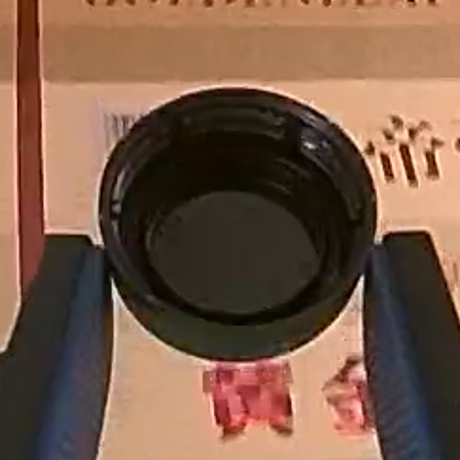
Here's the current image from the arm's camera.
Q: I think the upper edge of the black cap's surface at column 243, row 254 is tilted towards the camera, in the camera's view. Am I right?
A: nope
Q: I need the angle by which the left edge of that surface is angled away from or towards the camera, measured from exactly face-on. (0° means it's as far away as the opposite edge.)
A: 6 deg towards
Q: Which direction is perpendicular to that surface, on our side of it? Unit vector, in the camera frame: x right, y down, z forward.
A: x=0.09, y=-0.17, z=-0.98
